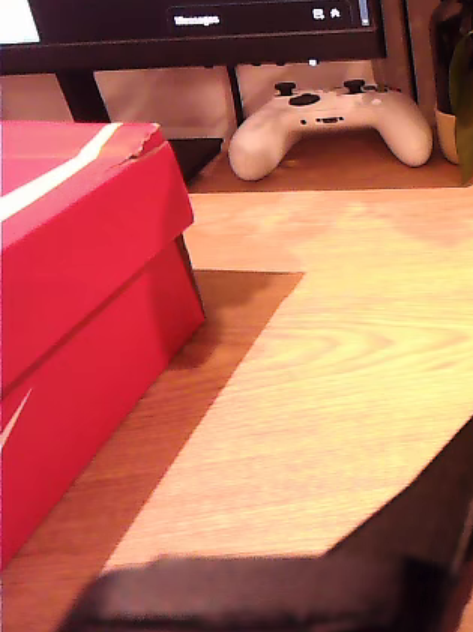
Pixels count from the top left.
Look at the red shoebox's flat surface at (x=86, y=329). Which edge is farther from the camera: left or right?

The right edge

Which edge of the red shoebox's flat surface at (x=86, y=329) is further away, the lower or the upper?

The lower edge

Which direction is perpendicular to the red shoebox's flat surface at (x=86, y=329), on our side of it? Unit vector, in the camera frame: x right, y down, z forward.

(0.90, 0.15, -0.42)

